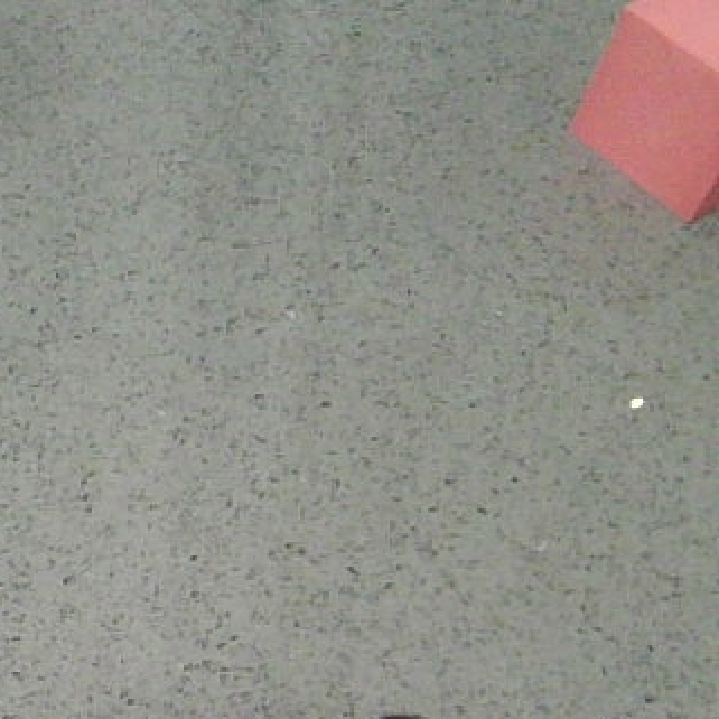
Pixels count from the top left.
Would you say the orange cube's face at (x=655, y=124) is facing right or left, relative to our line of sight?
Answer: left
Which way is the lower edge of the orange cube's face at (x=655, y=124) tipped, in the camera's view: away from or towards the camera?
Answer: away from the camera
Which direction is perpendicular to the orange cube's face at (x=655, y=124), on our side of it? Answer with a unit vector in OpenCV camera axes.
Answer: (-0.75, 0.45, -0.47)
